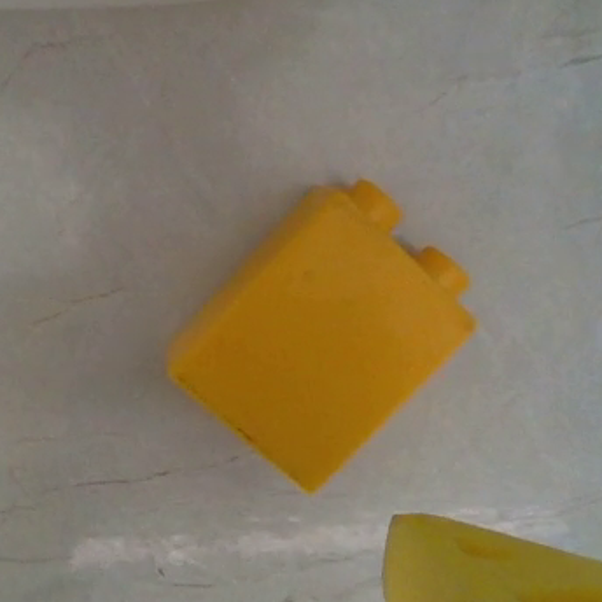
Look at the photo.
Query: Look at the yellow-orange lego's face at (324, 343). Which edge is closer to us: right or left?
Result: Left.
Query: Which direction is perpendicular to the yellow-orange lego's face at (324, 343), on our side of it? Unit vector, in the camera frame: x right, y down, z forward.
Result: [0.19, 0.19, -0.96]
